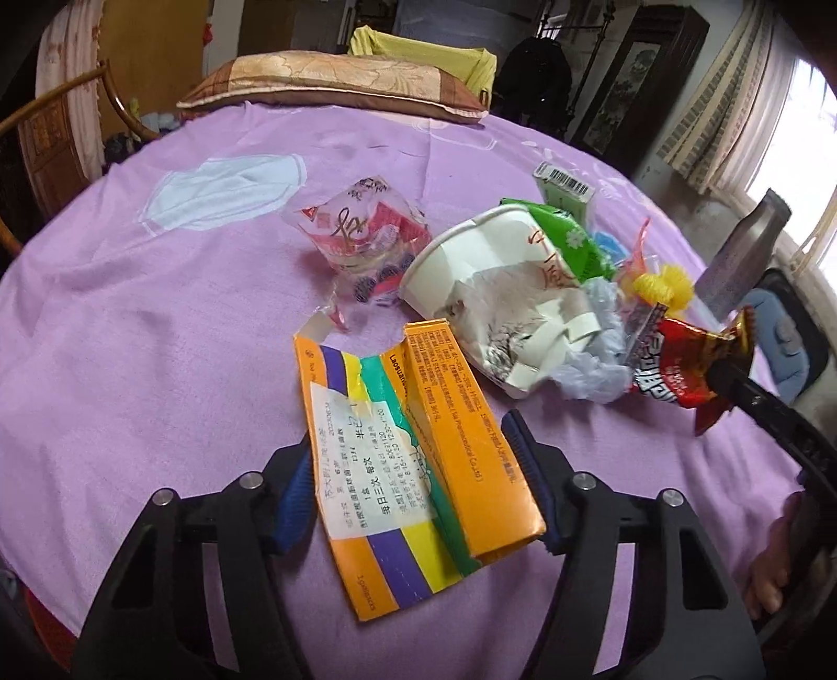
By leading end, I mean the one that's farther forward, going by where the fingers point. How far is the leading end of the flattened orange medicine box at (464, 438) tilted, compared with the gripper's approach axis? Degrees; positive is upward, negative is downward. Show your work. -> Ends: upper (418, 319); lower (510, 555)
Axis, lower to upper (right, down, forward): (-0.21, -0.59, 0.78)
Fingers: (-0.01, -0.27, 0.96)
Result: 21
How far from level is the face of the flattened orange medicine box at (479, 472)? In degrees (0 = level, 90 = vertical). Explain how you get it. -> Normal (right, down, forward): (-0.10, -0.79, -0.61)
Up: (0.22, -0.61, -0.77)
Result: 23 degrees
